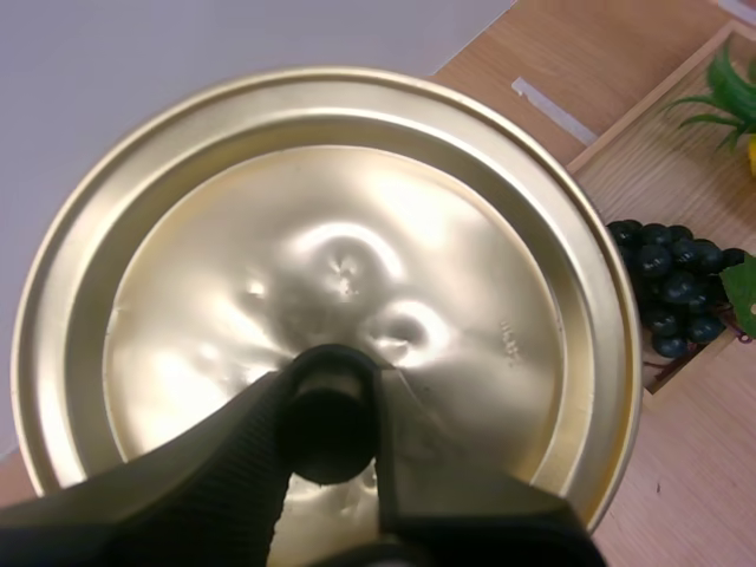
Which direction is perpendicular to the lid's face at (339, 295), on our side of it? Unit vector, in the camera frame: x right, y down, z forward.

[0.03, -0.07, -1.00]

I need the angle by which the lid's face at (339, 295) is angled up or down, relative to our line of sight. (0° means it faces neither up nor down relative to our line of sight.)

up by 2 degrees

